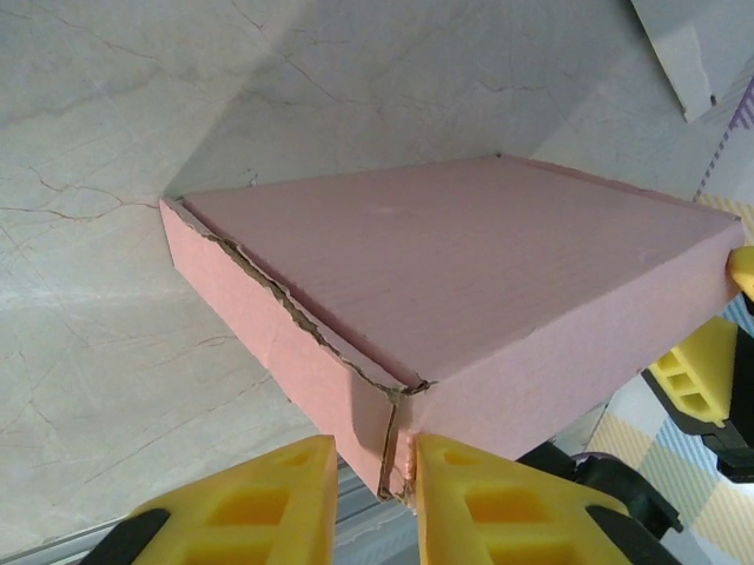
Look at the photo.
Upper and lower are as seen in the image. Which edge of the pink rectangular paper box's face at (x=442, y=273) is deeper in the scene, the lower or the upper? upper
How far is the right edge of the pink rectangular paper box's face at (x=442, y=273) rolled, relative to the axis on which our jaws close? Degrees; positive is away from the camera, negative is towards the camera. 3
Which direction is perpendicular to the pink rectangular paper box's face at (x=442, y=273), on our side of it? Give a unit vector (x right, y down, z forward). [0.05, -0.88, -0.47]
